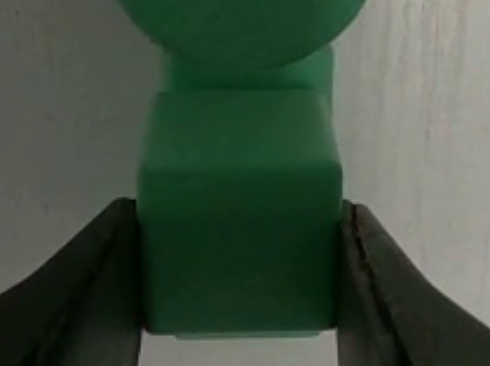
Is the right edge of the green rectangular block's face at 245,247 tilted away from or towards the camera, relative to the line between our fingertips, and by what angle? Away by 6 degrees.
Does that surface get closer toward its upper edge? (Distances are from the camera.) Yes.
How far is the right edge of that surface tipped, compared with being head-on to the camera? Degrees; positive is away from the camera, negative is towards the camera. 4
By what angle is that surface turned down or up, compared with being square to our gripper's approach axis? Up by 32 degrees.
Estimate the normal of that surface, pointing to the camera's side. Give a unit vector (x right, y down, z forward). [0.06, 0.39, -0.92]
